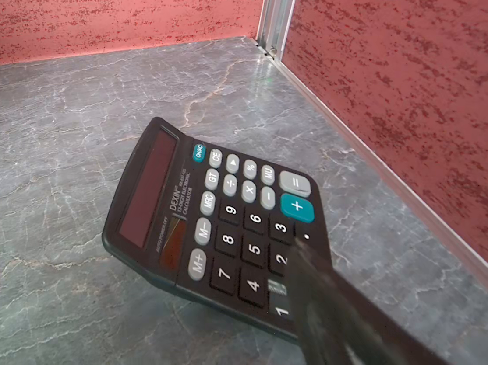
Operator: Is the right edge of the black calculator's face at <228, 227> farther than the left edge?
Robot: yes
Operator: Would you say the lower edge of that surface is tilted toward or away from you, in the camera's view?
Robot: toward me
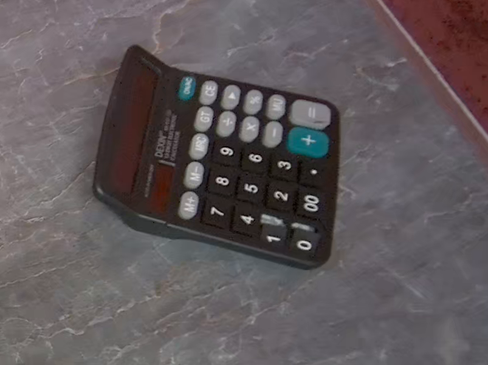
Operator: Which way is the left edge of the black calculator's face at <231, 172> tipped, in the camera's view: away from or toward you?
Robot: toward me
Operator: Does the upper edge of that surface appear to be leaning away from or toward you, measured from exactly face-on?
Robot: away from me
